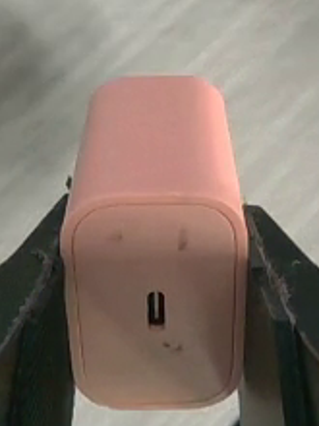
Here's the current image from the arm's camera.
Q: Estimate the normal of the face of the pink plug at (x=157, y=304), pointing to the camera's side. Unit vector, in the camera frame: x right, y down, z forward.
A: [-0.02, 0.48, -0.87]
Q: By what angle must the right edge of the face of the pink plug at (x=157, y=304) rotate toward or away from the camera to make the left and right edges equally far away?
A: Turn it 2 degrees away from the camera
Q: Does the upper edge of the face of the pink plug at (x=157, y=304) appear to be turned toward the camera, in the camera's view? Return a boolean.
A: True
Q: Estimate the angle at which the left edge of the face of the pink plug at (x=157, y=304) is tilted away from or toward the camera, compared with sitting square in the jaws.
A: 1 degree away from the camera
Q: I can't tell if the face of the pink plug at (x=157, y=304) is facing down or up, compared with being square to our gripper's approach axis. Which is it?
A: Up
